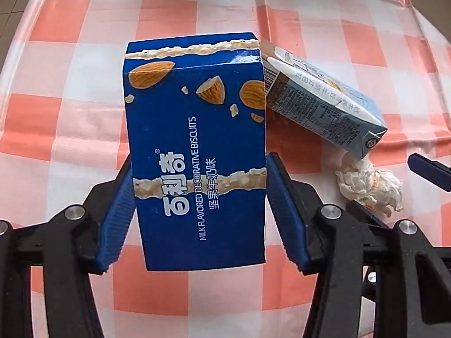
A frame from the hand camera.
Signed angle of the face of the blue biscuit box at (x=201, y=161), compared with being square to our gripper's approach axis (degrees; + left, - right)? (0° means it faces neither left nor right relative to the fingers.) 0
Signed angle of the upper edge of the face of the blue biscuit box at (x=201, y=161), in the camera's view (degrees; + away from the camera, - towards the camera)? -17
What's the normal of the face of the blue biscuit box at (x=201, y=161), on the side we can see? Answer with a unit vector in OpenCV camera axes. x=0.10, y=0.32, z=-0.94
